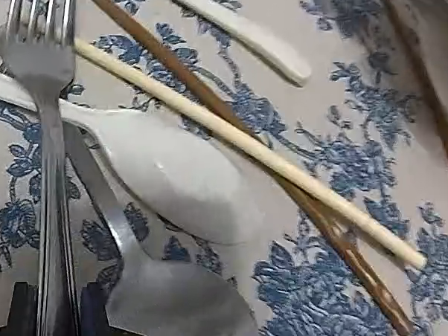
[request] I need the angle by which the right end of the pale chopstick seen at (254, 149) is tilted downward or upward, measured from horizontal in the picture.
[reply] 33° down
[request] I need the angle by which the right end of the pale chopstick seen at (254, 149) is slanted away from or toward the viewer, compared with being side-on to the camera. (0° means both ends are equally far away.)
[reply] 0°
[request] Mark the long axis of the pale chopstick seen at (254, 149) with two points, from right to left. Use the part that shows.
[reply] (423, 268) and (73, 45)
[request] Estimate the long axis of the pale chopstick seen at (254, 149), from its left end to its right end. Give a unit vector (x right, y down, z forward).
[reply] [0.85, 0.53, -0.04]
